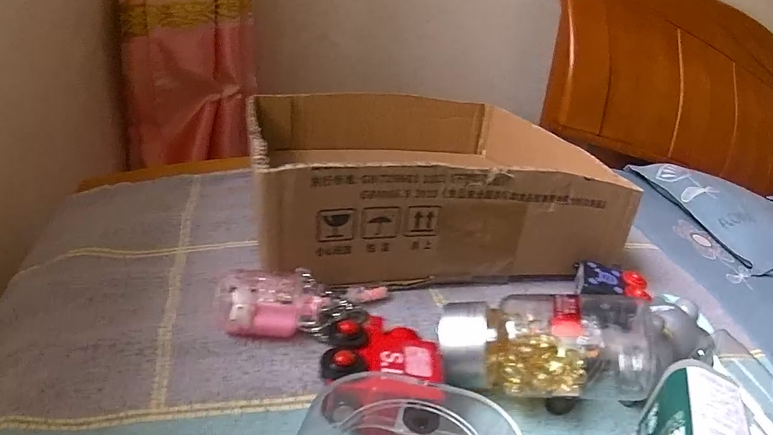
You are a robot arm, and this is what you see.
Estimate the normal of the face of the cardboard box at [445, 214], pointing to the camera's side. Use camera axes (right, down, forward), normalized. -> (0.29, 0.42, -0.86)
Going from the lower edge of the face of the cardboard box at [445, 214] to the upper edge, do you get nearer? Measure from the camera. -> yes
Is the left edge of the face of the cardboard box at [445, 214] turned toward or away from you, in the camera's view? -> toward me
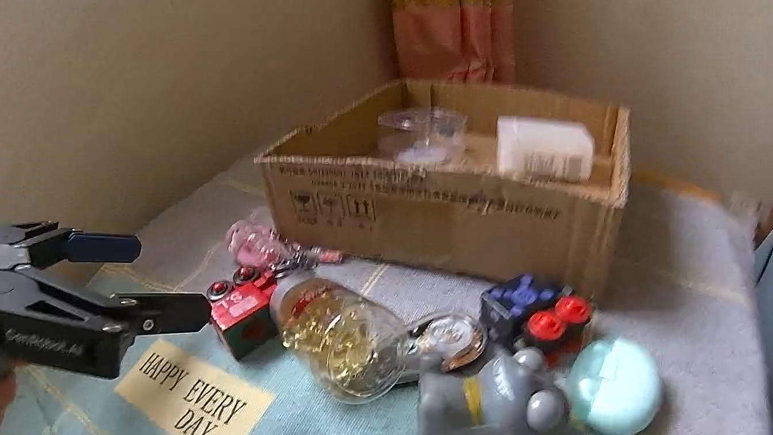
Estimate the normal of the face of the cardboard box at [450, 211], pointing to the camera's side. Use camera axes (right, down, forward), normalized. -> (-0.43, 0.49, -0.76)
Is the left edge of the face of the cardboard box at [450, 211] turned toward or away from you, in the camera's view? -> away from me
